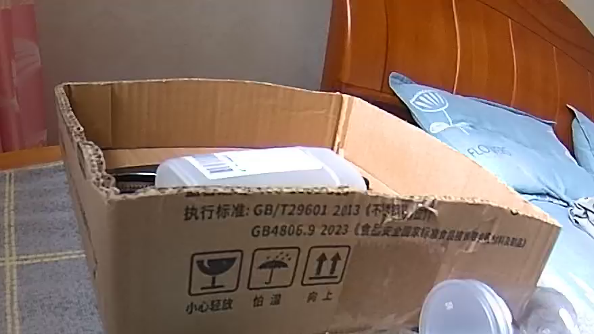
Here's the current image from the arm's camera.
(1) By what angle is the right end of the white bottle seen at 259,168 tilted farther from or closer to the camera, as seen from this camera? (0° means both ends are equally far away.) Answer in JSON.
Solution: {"direction": "farther", "degrees": 30}
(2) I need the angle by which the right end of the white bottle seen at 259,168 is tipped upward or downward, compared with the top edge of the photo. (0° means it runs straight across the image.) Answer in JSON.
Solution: {"direction": "up", "degrees": 2}
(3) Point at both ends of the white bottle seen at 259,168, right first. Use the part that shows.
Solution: 364,168 and 154,175
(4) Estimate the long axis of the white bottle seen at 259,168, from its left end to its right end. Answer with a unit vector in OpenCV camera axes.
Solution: x=0.84, y=-0.04, z=0.54
